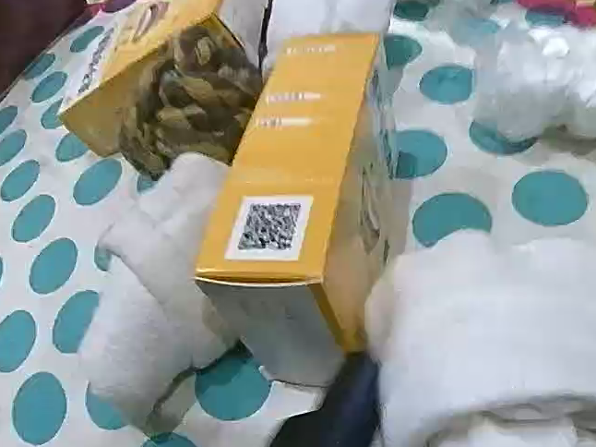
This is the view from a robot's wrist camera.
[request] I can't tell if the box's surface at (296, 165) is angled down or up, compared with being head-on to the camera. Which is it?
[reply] Up.
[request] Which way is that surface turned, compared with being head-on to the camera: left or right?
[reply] Left.
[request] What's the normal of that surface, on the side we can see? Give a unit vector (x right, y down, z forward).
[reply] [-0.27, -0.61, -0.75]
